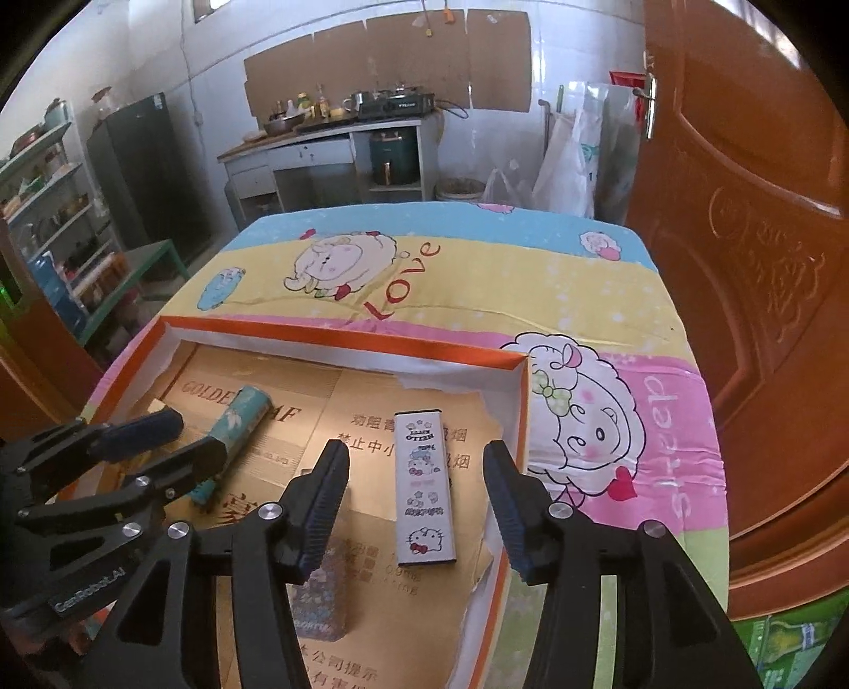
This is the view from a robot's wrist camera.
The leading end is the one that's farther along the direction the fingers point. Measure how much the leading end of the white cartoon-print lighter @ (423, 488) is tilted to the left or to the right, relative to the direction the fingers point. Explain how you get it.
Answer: Ends: upper (418, 410); lower (428, 564)
Axis, lower to upper (right, down, forward): (-0.07, -0.72, 0.69)
Fingers: (-0.02, -0.20, 0.98)
Result: 4° to the left
